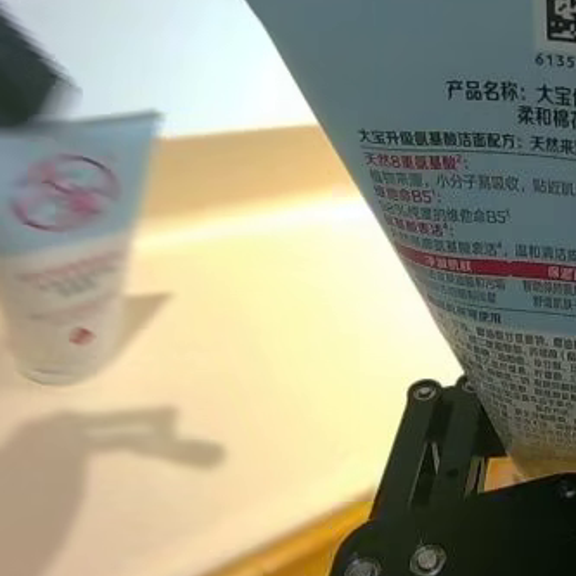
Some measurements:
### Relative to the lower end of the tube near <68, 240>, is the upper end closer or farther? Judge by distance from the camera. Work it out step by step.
Ends: upper <78, 103>; lower <59, 382>
Axis, lower to upper (right, down, forward): [0.18, -0.70, -0.69]
Result: closer

